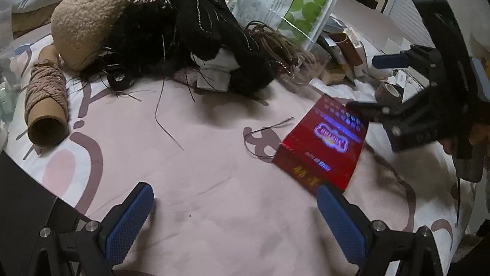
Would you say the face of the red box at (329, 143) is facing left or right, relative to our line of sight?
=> right
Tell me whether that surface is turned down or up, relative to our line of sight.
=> up
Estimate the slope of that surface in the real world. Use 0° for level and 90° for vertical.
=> 2°
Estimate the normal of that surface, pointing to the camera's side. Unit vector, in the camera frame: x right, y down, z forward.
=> (0.11, -0.60, -0.79)
